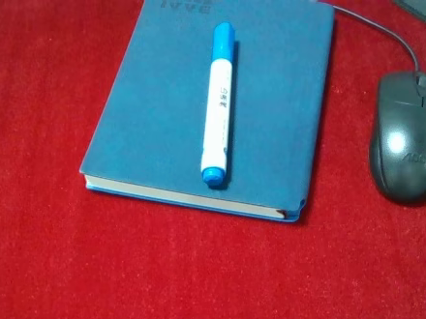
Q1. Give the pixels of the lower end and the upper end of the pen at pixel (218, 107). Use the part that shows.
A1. (212, 186) and (224, 22)

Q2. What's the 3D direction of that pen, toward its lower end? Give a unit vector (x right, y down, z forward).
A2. (-0.06, 0.79, -0.61)

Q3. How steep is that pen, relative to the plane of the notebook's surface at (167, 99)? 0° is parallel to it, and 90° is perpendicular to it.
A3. 0°.

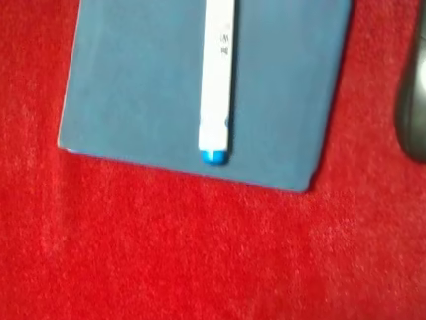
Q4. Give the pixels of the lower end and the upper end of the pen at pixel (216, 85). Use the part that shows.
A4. (212, 164) and (221, 0)

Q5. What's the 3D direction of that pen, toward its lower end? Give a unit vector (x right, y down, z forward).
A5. (-0.05, 1.00, -0.06)

